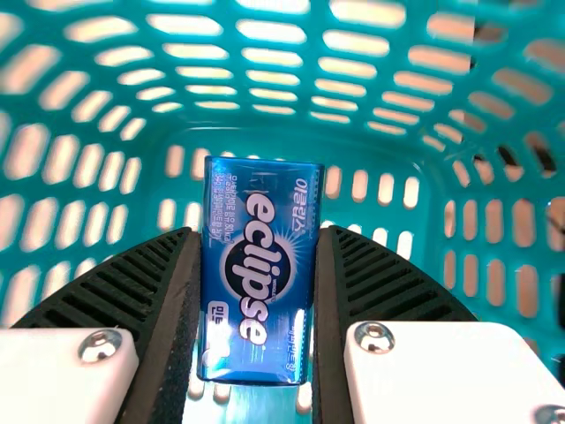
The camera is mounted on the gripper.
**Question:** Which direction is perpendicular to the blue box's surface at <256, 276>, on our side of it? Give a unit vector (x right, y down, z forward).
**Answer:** x=0.02, y=0.05, z=-1.00

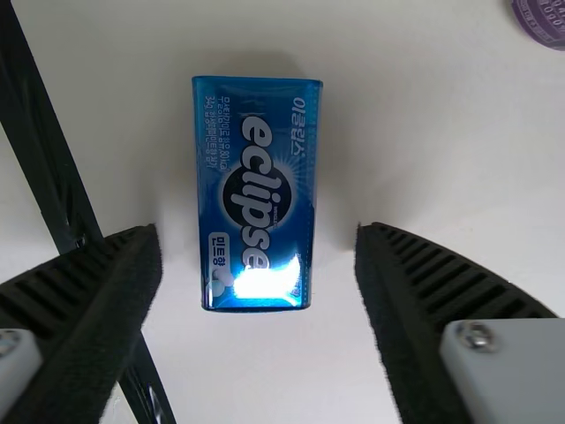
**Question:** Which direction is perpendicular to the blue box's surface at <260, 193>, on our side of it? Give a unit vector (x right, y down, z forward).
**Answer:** x=0.09, y=0.27, z=-0.96

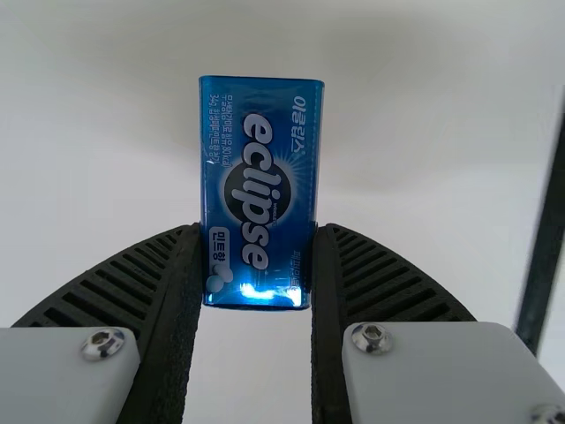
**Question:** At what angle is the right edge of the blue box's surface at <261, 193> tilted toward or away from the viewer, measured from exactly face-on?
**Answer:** toward the viewer by 3 deg

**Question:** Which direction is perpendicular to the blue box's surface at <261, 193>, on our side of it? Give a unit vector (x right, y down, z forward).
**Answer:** x=0.00, y=0.21, z=-0.98

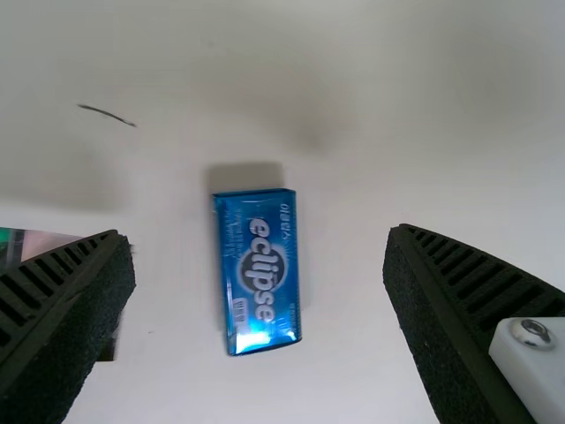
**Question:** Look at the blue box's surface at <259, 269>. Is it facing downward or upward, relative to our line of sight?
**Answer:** downward

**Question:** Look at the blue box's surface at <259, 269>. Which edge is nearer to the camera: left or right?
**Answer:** the left edge

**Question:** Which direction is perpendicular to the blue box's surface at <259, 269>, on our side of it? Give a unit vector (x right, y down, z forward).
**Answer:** x=0.31, y=0.14, z=-0.94

